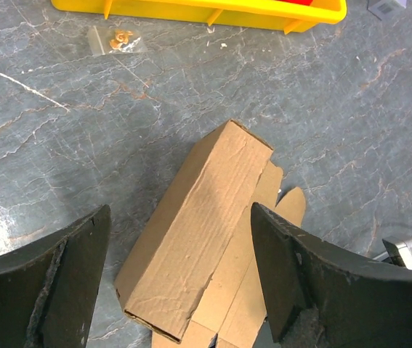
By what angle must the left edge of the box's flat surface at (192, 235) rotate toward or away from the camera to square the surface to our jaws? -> turn it away from the camera by 16°
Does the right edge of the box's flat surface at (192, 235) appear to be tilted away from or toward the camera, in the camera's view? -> away
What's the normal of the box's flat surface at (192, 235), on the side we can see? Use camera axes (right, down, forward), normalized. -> (0.35, -0.18, -0.92)
